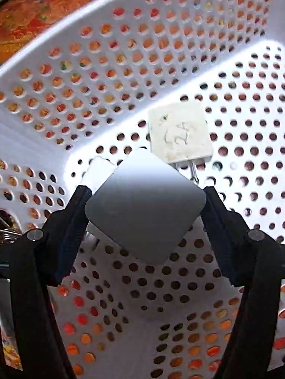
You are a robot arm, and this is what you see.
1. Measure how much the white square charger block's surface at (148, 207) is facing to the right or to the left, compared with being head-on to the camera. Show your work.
Normal (right, down, forward): [0.01, -0.13, -0.99]
Result: 2° to the right
